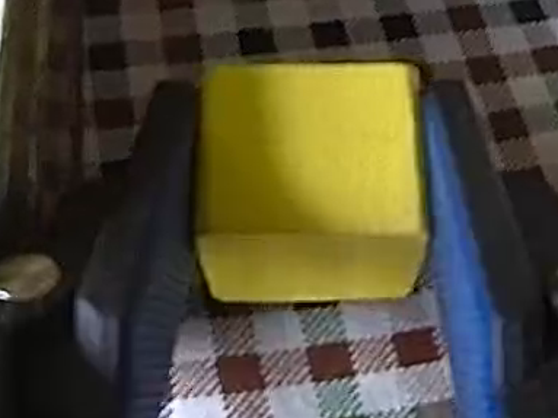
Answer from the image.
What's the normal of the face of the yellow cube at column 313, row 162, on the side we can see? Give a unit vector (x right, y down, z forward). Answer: (0.00, -0.20, -0.98)
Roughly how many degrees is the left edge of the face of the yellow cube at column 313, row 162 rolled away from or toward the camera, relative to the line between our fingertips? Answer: toward by 1 degree
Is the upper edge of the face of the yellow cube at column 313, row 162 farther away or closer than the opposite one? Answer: farther away
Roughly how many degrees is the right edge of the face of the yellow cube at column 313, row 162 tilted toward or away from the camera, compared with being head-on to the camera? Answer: away by 2 degrees
